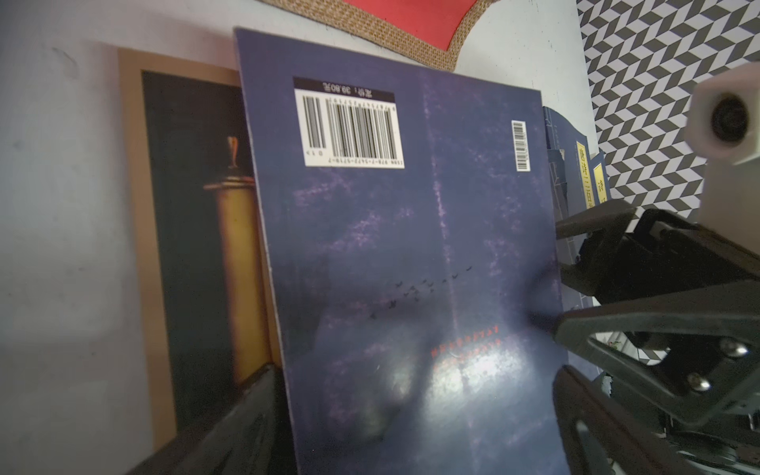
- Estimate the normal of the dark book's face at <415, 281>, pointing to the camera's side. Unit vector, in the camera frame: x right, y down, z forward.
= (0.41, -0.10, -0.91)
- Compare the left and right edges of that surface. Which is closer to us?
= Left.
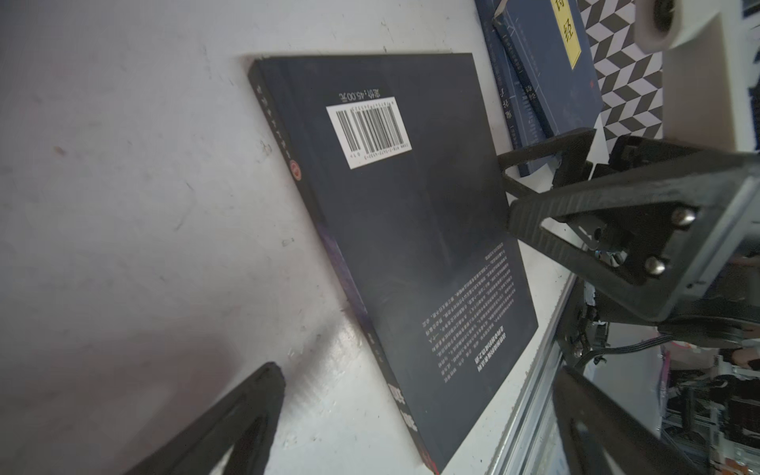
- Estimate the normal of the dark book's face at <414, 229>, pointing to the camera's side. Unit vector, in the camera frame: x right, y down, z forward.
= (0.56, -0.08, -0.83)
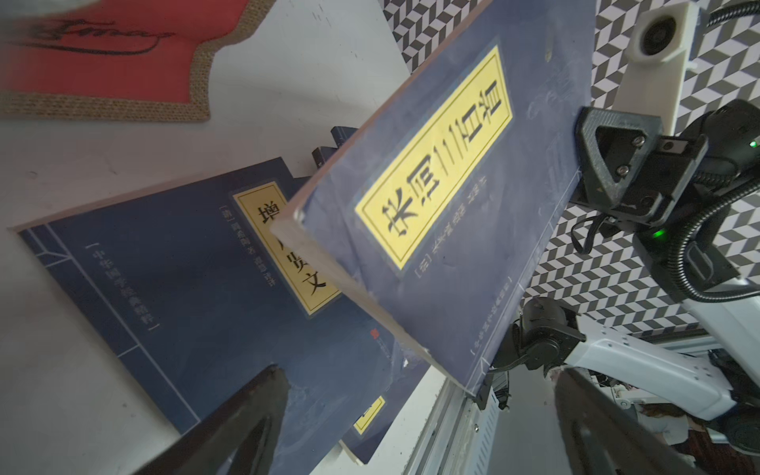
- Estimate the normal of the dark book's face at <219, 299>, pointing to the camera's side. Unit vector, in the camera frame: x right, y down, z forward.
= (0.61, -0.30, -0.73)
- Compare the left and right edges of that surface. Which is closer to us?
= Left.
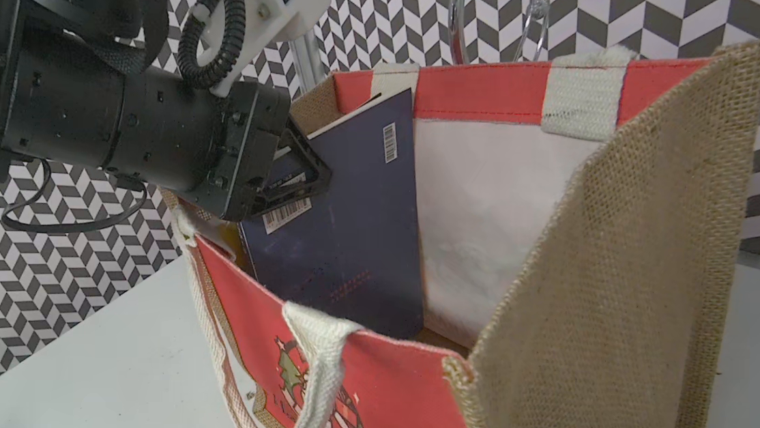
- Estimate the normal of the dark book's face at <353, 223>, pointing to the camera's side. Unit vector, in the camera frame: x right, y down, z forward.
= (0.71, 0.27, -0.65)
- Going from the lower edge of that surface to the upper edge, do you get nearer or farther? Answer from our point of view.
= Nearer.
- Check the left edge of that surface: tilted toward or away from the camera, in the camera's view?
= Toward.
